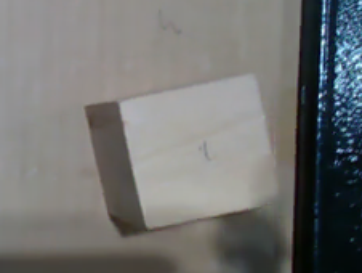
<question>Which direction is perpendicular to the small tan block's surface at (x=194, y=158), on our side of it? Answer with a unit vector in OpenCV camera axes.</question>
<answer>(0.40, -0.02, -0.92)</answer>
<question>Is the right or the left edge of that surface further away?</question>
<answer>the right edge</answer>
